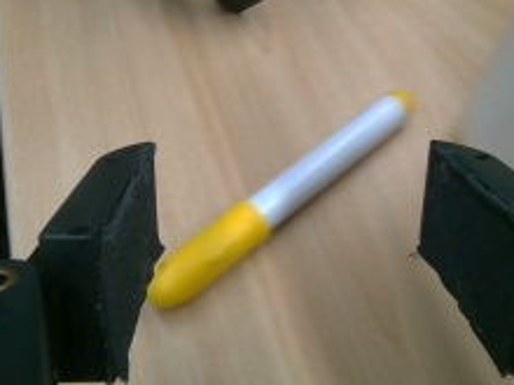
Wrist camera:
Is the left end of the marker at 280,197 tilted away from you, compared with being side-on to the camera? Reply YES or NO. NO
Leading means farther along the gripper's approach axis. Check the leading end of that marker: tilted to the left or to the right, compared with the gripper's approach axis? right
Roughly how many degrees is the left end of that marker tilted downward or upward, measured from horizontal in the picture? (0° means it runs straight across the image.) 38° down
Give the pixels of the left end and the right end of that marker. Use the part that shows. 149,299 and 410,96
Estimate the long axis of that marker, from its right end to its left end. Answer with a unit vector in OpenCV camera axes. x=-0.74, y=0.56, z=-0.37
